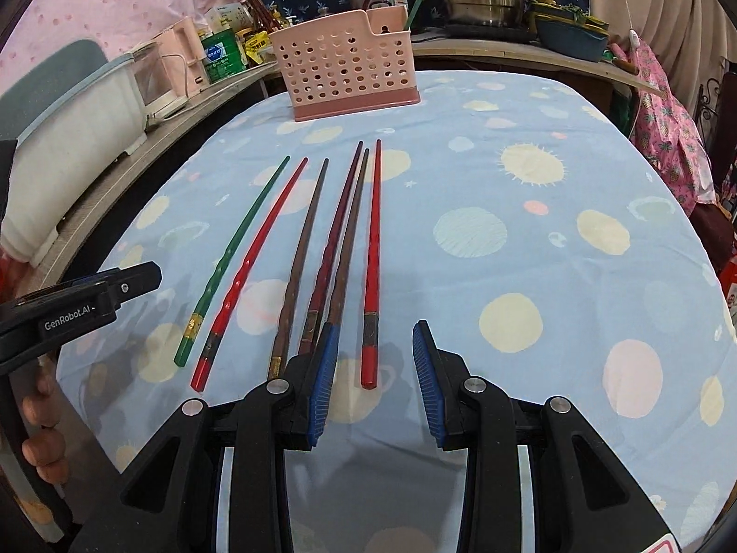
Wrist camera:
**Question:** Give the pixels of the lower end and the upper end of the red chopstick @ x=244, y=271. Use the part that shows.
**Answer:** x=196, y=391 and x=306, y=157

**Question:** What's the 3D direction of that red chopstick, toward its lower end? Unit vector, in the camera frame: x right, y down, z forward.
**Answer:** (-0.16, 0.80, -0.57)

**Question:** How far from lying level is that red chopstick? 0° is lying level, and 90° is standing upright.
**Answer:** 0 degrees

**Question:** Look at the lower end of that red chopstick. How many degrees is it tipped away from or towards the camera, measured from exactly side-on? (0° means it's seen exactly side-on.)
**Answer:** towards by 34 degrees

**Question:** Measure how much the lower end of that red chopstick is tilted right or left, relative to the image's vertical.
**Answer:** left by 25 degrees

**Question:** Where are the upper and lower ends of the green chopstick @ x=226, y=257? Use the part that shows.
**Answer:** x=289, y=156 and x=177, y=365

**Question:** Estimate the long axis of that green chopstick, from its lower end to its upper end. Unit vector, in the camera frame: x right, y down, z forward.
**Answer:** (0.15, -0.80, 0.58)

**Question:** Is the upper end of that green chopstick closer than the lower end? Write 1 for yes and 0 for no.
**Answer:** 0

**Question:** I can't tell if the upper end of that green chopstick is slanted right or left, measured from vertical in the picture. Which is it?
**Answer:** right

